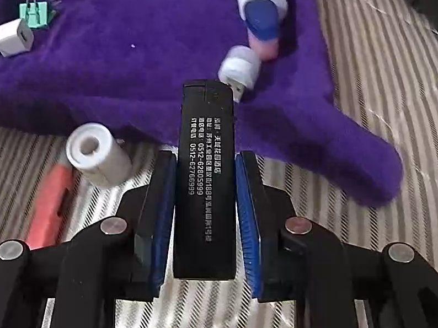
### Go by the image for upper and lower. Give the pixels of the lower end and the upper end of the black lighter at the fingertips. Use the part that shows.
(203,280) and (210,80)

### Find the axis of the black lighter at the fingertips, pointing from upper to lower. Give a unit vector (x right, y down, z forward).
[-0.01, 0.92, -0.38]

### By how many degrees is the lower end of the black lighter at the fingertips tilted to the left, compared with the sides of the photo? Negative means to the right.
2

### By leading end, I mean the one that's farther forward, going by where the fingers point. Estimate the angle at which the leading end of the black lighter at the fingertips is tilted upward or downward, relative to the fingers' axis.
38° upward

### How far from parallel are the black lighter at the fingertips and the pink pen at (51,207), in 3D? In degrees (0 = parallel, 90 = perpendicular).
6°

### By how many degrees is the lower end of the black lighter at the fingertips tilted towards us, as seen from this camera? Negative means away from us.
21

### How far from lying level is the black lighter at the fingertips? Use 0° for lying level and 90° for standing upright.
5°

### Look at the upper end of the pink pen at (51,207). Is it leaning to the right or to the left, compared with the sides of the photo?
to the right

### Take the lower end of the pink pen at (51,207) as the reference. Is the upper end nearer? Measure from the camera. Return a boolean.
false

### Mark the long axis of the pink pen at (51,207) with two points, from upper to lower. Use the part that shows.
(65,163) and (39,251)

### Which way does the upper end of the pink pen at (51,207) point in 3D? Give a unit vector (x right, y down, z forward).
[0.07, -0.89, 0.45]

